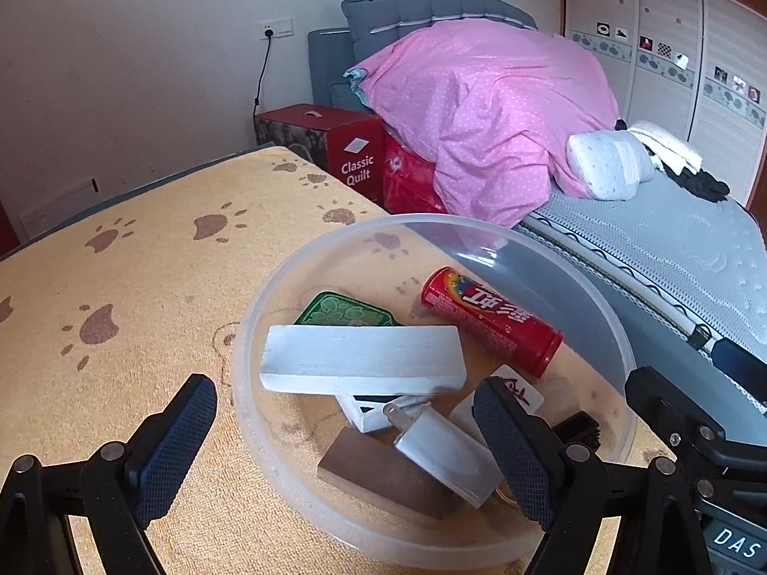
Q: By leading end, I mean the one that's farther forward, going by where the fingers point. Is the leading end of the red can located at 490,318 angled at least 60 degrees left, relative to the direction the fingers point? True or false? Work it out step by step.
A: Ends: left 428,278; right 551,360
Axis, right to left (right, down, forward): x=-0.72, y=-0.50, z=0.48
Fingers: x=-0.12, y=-0.28, z=0.95
Result: false
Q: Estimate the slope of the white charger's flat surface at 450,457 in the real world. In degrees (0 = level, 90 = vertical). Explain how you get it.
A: Normal (right, down, forward): x=-0.16, y=-0.52, z=-0.84
Up: x=0.05, y=-0.73, z=-0.69
Result: 19 degrees
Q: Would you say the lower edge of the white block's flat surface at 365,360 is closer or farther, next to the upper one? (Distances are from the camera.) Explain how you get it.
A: Normal (right, down, forward): x=0.04, y=-0.72, z=-0.69
Result: closer
